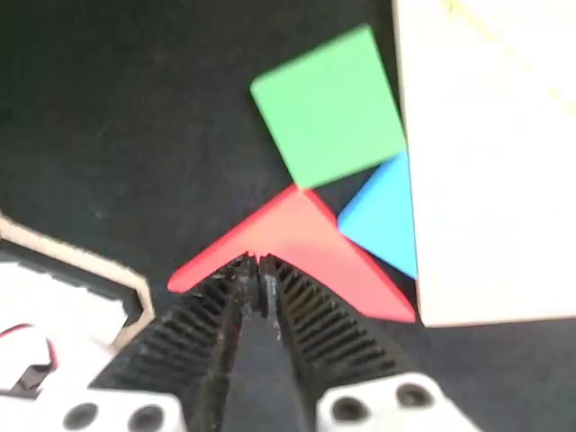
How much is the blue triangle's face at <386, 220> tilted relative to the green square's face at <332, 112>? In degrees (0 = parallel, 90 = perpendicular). 1 degree.
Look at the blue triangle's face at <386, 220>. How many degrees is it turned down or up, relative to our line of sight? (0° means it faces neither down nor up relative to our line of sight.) 30 degrees down.
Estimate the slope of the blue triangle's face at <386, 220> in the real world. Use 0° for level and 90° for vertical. 2 degrees.
